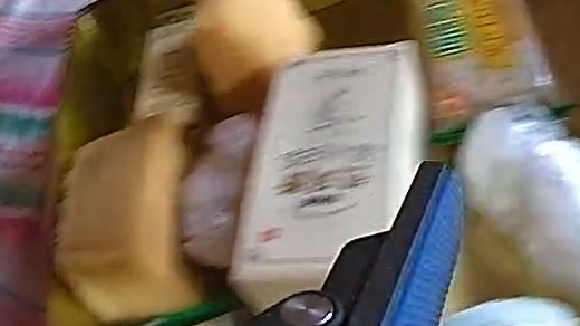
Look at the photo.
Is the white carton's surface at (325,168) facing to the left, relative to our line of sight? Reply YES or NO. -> YES
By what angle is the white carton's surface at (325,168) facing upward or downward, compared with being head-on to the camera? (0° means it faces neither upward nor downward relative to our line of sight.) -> Up by 39°
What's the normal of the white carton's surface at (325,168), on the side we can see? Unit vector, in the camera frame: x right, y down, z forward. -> [-0.33, -0.60, -0.73]
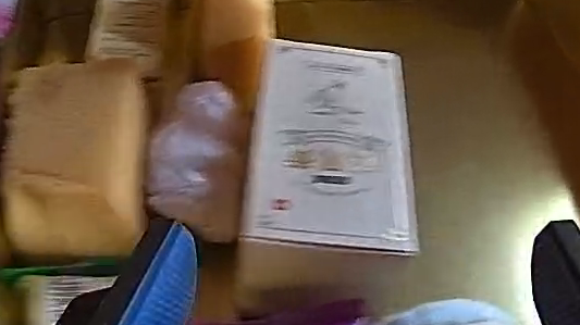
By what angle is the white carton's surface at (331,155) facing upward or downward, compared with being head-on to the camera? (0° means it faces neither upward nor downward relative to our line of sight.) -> Up by 41°
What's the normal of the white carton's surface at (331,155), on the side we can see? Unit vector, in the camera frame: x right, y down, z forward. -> [0.09, -0.65, -0.76]
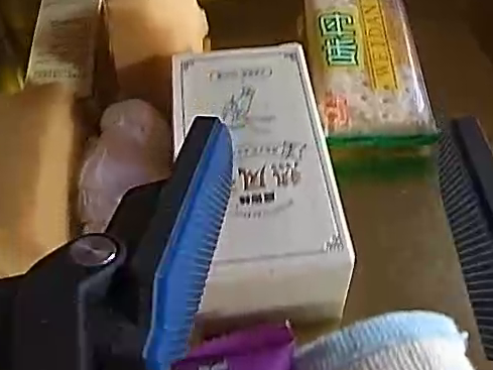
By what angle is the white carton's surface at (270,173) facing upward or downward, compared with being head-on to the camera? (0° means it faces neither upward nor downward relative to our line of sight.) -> Up by 34°
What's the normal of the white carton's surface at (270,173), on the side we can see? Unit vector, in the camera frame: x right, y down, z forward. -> [-0.04, -0.54, -0.84]
